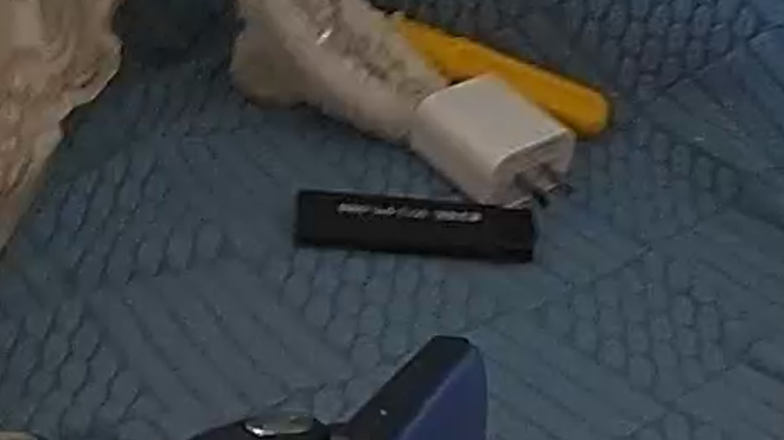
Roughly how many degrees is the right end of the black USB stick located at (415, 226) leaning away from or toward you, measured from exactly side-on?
6 degrees away from me

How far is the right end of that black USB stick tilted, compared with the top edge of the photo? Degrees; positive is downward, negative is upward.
5

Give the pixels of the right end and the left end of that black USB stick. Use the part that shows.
(536, 236) and (294, 215)

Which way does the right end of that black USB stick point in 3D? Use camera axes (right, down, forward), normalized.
x=0.99, y=0.08, z=0.09

